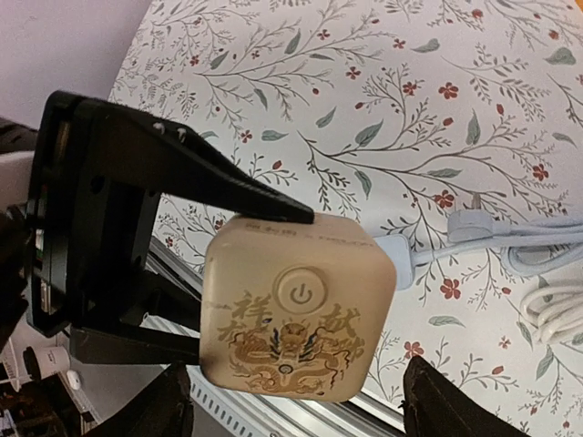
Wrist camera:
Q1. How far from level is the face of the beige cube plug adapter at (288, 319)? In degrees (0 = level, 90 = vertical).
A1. 31 deg

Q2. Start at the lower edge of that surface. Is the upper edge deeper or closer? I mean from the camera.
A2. closer

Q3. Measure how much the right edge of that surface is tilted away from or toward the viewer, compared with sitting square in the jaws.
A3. 0 deg

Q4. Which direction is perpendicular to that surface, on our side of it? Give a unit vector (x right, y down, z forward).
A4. (-0.01, 0.19, -0.98)

